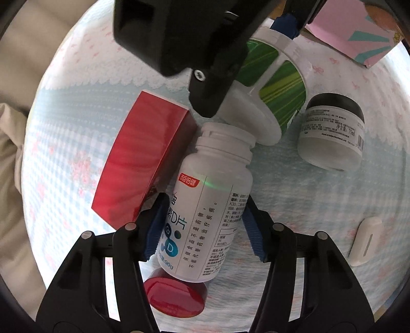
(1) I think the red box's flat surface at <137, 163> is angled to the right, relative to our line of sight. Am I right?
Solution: No.
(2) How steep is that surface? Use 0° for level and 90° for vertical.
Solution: 5 degrees.
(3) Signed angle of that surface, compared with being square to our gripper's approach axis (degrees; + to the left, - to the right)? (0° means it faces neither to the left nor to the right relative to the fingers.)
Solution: 6
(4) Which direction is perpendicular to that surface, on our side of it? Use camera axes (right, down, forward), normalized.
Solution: [-0.08, -0.08, -0.99]
